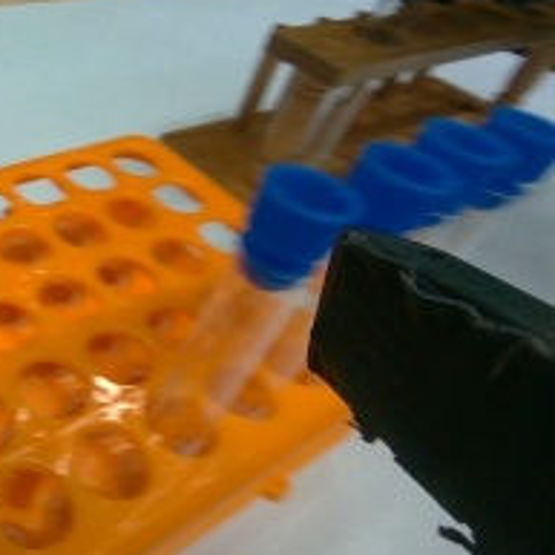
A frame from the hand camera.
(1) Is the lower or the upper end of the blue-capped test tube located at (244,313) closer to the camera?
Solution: The upper end.
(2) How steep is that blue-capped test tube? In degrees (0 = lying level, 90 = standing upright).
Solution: 83 degrees.
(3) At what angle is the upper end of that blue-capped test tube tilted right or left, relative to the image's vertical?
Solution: 30 degrees right.
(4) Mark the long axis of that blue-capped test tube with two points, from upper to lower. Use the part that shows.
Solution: (325,174) and (167,445)
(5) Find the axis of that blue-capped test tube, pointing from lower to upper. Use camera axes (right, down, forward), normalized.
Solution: x=0.35, y=-0.64, z=-0.68
